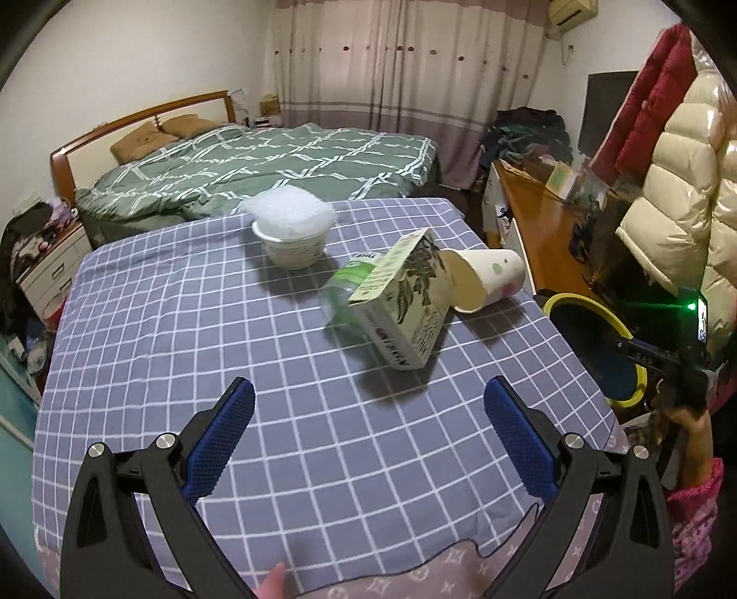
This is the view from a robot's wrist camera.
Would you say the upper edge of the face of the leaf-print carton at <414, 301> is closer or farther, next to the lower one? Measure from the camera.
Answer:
Farther.
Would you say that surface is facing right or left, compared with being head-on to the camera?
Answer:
Right.
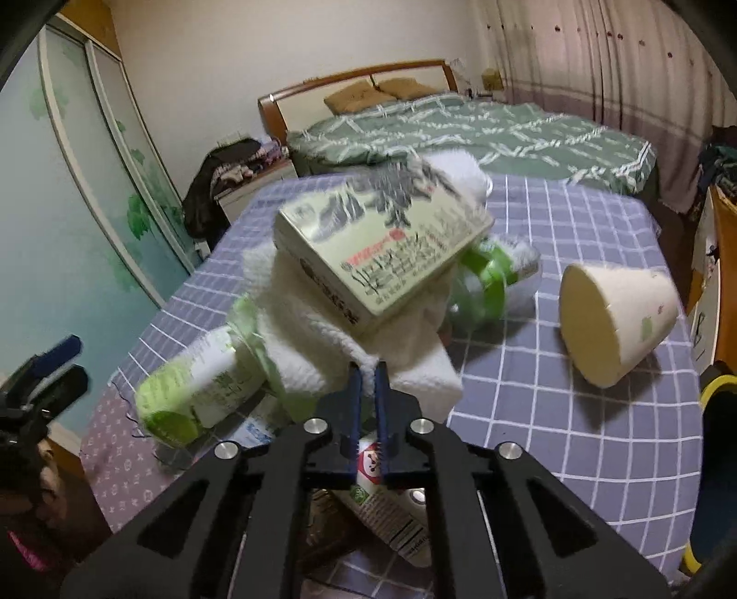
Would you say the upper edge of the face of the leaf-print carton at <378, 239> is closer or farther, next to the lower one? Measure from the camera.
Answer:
Farther.
